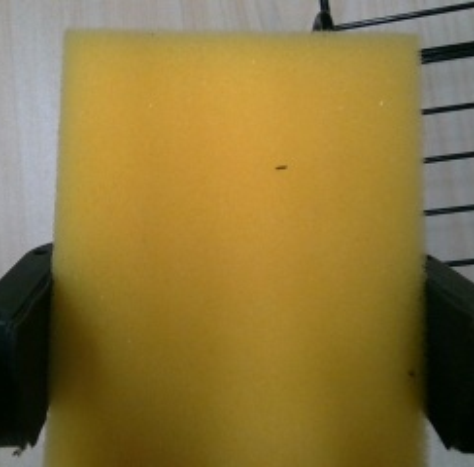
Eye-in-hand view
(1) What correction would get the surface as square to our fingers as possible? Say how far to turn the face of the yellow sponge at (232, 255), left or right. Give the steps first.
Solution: Normal (right, down, forward): [0.11, -0.01, -0.99]
Fingers: [-0.13, -0.31, 0.94]
Result: turn it right by 2°
